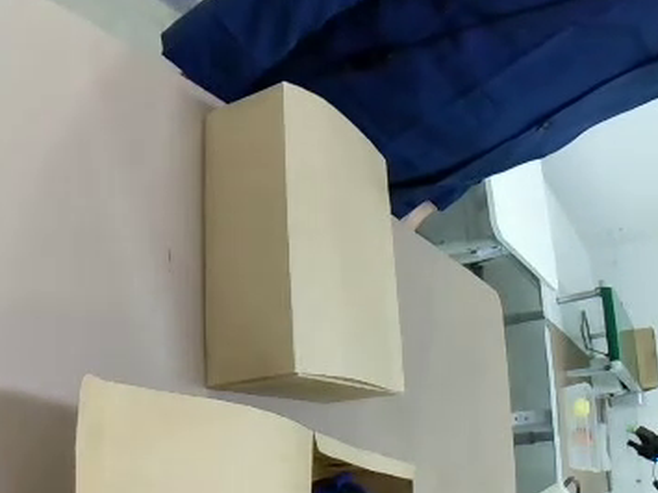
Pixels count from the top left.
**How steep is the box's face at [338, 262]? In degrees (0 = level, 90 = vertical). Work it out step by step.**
Normal (right, down, forward): [0.84, -0.22, -0.49]
Up: [0.85, -0.22, -0.48]
Result: 1°

